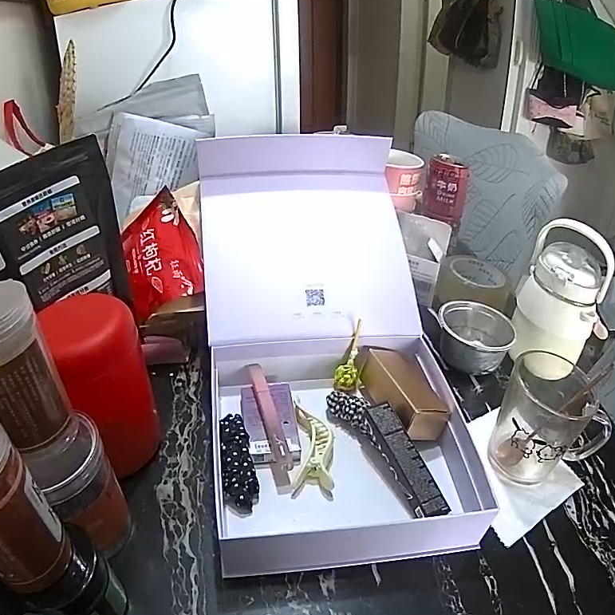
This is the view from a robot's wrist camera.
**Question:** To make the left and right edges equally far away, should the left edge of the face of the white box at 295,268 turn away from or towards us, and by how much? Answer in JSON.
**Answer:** {"turn": "away", "degrees": 6}

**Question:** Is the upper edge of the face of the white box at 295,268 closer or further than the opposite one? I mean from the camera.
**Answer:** further

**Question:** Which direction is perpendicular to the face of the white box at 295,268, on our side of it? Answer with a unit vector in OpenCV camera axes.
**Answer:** x=0.12, y=-0.41, z=-0.90

